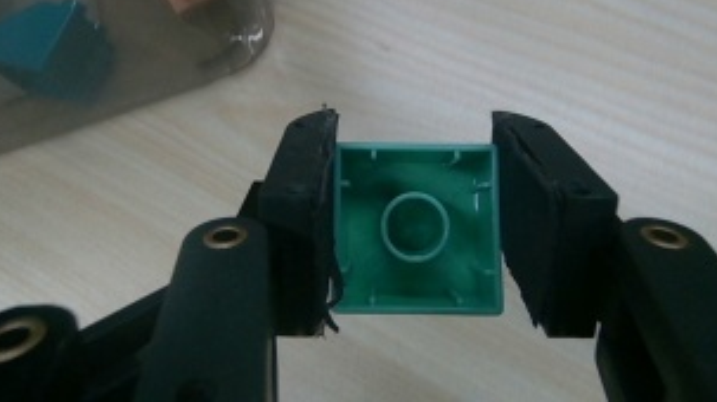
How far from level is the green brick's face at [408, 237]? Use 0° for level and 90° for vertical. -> 10°
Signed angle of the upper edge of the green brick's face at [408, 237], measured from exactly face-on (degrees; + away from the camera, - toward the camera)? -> 1
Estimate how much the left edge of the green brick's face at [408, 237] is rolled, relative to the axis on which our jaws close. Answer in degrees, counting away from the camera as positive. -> 4
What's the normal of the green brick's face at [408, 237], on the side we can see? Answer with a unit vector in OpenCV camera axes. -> x=-0.09, y=-0.08, z=-0.99
